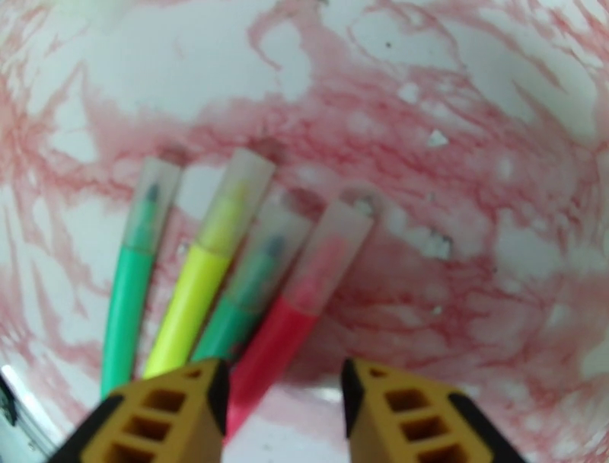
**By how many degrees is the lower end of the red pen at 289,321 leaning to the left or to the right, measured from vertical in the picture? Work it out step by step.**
Ends: lower 218,436; upper 357,198
Result: Left by 30 degrees

